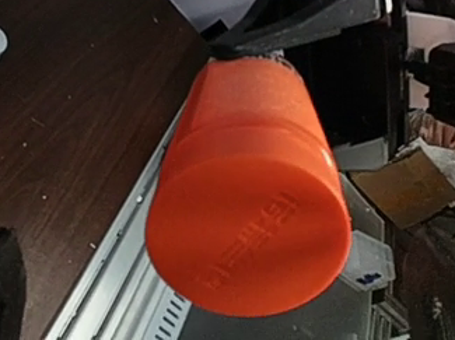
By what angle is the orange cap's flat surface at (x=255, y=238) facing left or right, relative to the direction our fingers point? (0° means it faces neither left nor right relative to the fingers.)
6 degrees left
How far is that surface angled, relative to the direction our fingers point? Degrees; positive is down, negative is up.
-14
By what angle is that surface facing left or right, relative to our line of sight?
1 degree left
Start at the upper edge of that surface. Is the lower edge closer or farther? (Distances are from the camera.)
Farther
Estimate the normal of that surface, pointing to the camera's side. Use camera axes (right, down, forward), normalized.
[-0.07, 0.48, -0.87]
